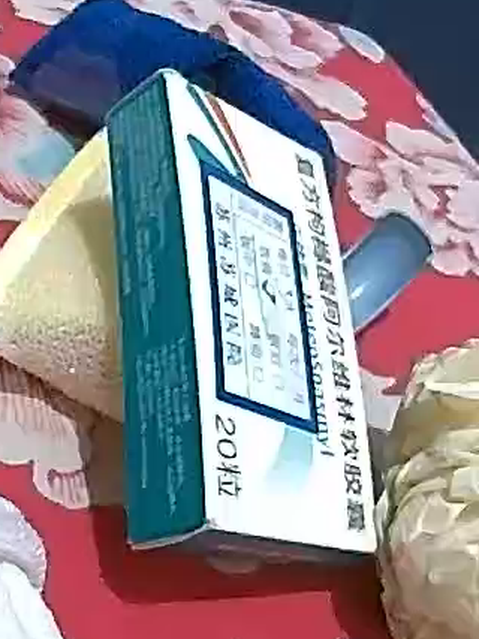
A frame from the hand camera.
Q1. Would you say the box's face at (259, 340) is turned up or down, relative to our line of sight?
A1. Up

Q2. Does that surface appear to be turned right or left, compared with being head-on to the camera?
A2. Right

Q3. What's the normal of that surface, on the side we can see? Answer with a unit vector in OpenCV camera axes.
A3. [0.73, -0.34, -0.59]

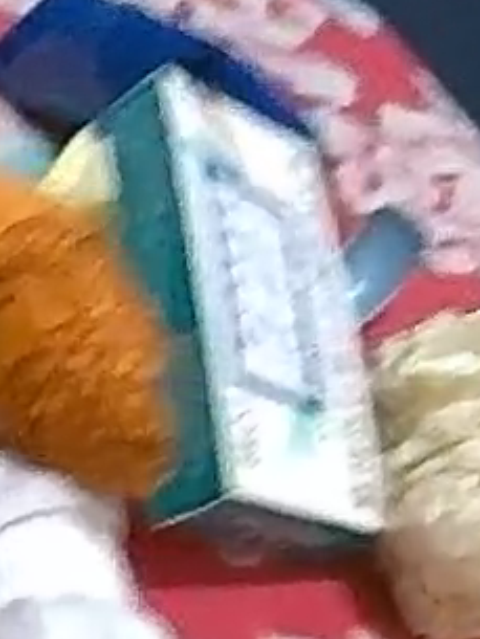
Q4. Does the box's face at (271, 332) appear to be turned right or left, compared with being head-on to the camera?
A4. Right

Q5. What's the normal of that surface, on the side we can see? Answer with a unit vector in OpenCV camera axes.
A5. [0.74, -0.39, -0.54]

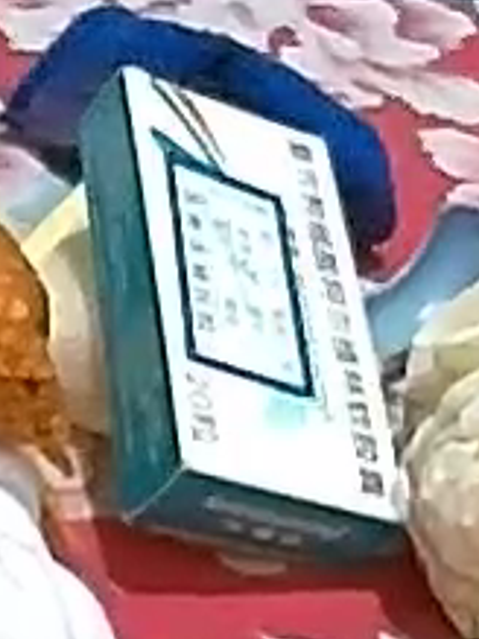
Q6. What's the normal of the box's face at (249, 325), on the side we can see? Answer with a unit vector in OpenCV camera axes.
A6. [0.57, -0.54, -0.62]

